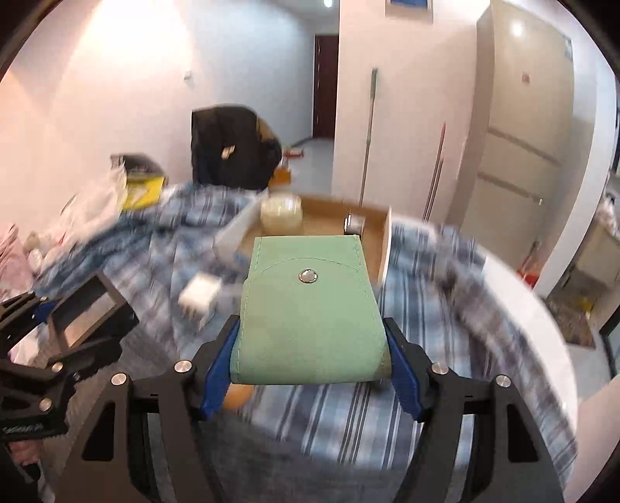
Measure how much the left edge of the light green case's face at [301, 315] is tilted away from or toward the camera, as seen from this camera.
Away by 3°
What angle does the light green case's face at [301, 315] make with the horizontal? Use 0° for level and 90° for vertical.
4°
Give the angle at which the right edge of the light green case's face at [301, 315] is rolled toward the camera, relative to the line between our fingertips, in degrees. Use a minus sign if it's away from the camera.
1
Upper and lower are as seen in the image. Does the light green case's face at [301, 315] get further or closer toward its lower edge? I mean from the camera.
Closer
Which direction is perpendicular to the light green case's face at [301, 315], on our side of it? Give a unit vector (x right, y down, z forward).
[-0.01, -0.74, -0.68]
